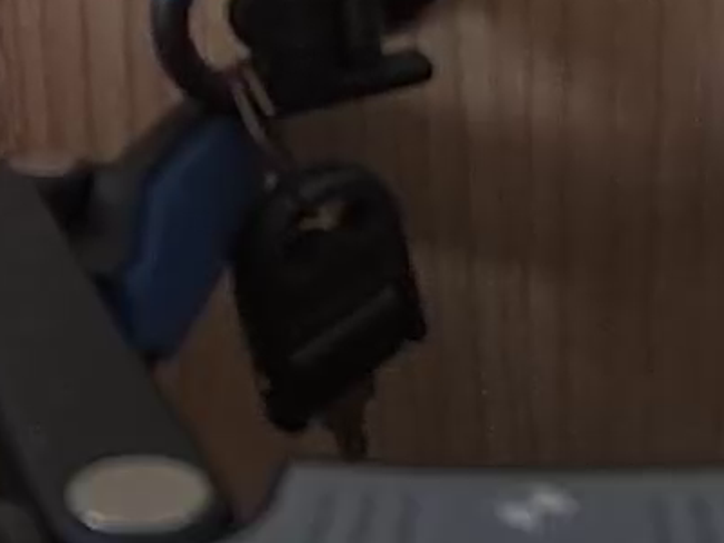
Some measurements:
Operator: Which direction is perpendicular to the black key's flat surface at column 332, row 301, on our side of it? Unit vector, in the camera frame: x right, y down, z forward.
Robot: (0.60, 0.26, -0.76)
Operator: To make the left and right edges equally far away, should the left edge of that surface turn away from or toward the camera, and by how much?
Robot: turn it 37 deg away from the camera
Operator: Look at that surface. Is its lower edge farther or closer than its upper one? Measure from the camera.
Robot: farther
